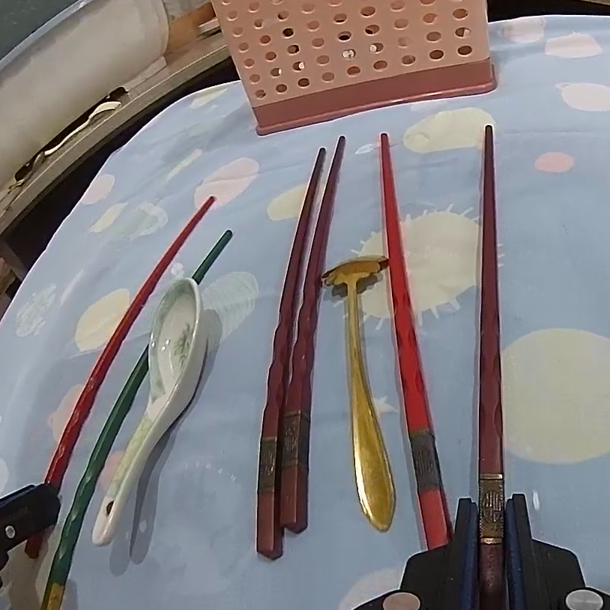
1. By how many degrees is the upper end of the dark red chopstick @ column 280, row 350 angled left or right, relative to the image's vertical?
8° right
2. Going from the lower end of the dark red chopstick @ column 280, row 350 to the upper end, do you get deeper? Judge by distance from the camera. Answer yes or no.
yes
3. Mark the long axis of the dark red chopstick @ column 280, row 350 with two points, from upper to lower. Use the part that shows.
column 323, row 148 and column 266, row 556
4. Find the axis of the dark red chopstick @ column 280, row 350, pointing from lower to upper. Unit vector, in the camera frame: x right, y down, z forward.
(0.09, -0.72, 0.69)
